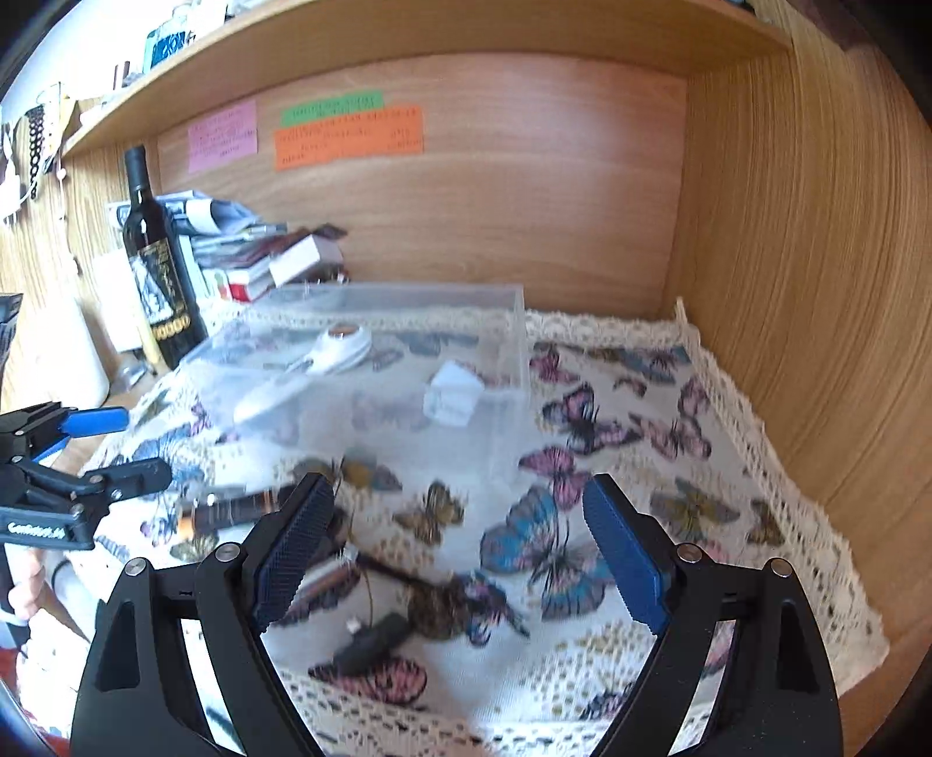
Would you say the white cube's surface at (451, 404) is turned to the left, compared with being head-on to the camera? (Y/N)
Y

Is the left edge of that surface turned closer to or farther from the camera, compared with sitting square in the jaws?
Farther from the camera.

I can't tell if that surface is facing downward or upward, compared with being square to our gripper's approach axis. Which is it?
Downward.

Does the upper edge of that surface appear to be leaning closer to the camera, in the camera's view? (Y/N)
Y

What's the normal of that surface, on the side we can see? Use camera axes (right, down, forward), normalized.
[-0.14, 0.61, -0.78]

